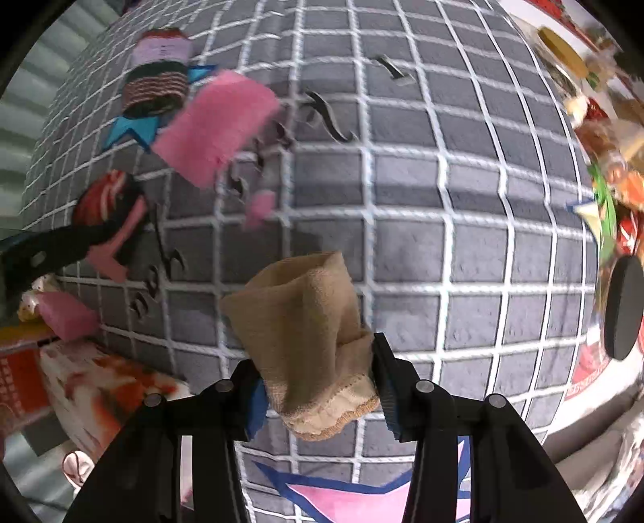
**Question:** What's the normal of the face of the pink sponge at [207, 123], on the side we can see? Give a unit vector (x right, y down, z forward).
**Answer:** [-0.05, 0.04, -1.00]

